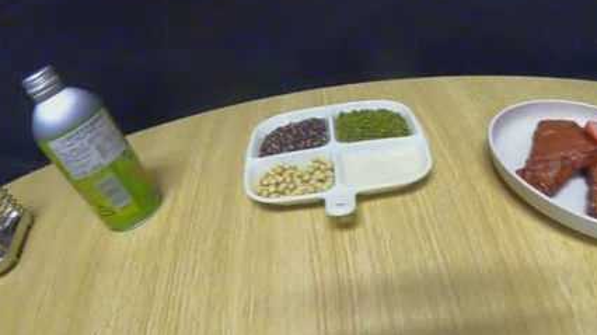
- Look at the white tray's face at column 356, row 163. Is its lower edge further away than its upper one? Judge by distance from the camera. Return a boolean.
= False
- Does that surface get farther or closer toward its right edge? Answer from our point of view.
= Closer
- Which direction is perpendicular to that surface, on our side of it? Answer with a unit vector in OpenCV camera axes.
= (-0.25, -0.79, -0.56)
